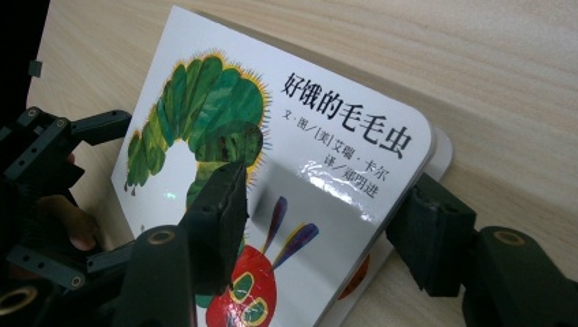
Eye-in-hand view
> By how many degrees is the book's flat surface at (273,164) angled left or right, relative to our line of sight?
Left by 37 degrees.
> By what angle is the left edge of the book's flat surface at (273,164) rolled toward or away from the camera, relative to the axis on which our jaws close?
Away from the camera by 34 degrees.
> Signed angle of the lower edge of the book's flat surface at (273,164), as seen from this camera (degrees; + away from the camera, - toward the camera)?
-8
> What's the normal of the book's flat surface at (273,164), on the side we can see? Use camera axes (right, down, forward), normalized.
(-0.56, -0.11, -0.82)
